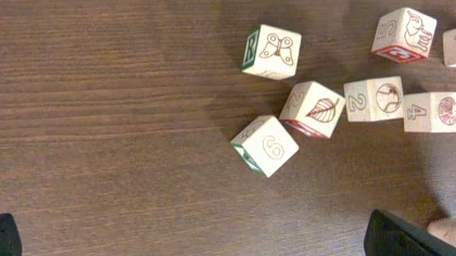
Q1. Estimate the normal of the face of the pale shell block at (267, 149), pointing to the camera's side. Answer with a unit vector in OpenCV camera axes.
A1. [0.26, 0.01, -0.97]

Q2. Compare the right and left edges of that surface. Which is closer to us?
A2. left

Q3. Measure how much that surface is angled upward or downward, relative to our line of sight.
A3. down by 4°

